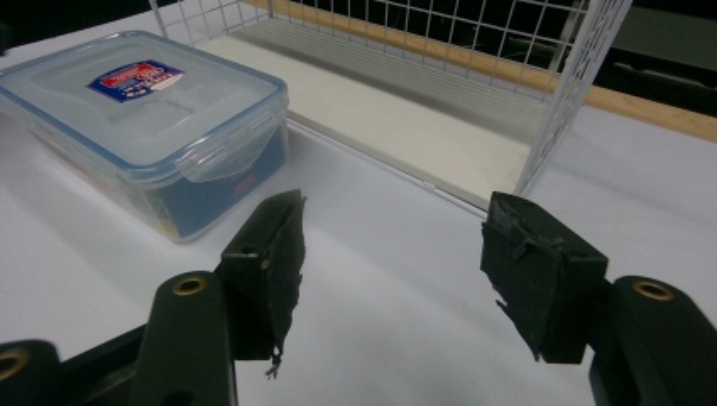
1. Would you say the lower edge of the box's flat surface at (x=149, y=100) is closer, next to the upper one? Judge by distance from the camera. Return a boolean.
true
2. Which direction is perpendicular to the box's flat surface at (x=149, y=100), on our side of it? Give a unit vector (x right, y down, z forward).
x=0.03, y=-0.68, z=-0.73
